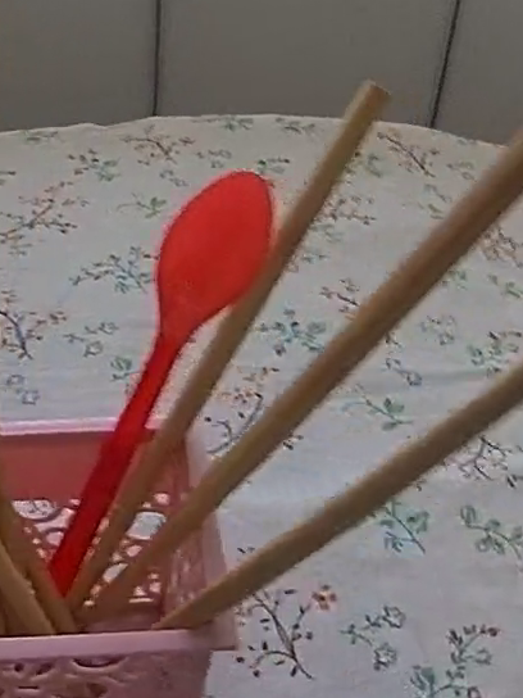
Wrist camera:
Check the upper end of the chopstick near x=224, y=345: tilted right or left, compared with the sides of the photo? Right.
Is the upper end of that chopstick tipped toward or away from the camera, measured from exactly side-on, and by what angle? 8° toward the camera.
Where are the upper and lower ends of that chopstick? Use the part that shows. x=381, y=88 and x=67, y=605
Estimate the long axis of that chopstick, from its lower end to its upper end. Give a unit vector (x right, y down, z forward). x=0.52, y=-0.85, z=-0.10
